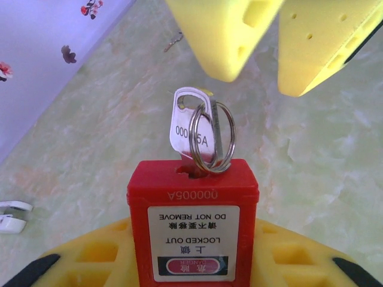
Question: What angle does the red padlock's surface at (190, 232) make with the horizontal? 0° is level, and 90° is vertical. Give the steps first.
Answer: Normal (right, down, forward): (0.00, 0.29, -0.96)
Up: (-0.37, -0.53, -0.76)
Result: 55 degrees.

